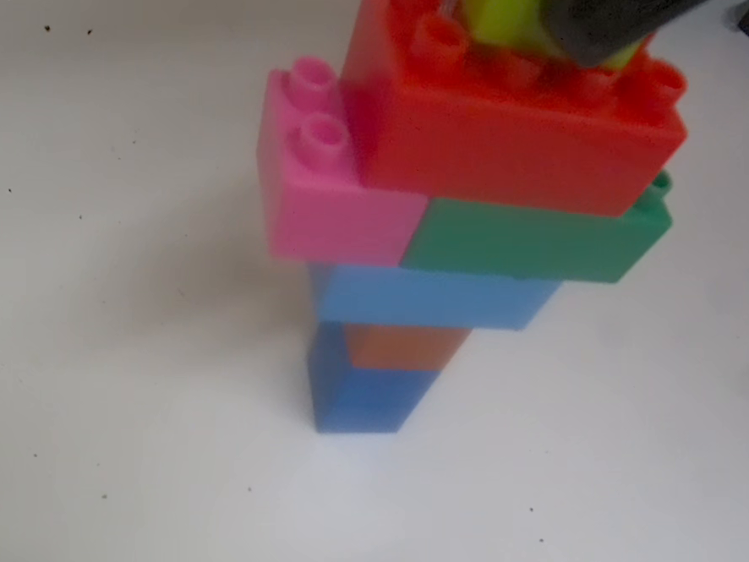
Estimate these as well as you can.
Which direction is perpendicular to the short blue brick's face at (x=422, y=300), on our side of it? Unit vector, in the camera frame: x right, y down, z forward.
[0.21, 0.75, -0.62]
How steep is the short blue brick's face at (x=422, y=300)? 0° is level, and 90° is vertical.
90°.
